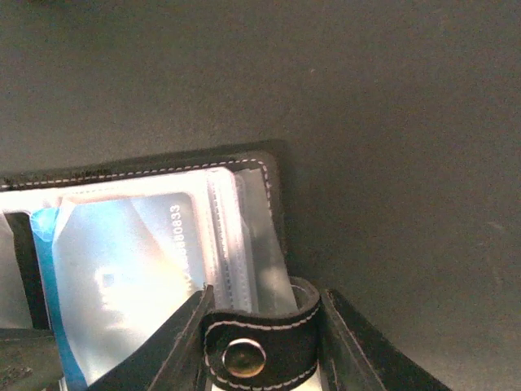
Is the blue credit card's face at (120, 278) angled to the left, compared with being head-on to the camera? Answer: yes
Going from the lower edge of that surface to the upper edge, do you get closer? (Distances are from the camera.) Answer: yes
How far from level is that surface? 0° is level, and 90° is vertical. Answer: 1°
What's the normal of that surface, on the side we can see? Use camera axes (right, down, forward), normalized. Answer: (-0.10, 0.11, -0.99)
